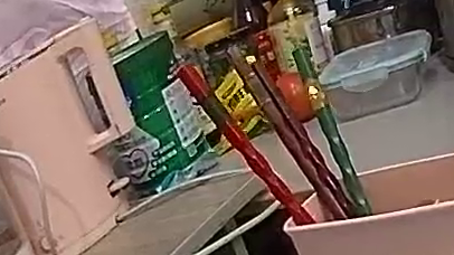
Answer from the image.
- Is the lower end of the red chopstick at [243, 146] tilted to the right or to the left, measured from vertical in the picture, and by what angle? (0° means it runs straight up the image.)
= to the right by 39 deg
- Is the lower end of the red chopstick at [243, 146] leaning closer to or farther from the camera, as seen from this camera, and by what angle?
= 0 deg
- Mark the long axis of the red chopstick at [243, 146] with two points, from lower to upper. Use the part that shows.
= [309, 226] and [180, 65]
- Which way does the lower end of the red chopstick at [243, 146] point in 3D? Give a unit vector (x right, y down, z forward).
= [0.65, 0.76, -0.03]
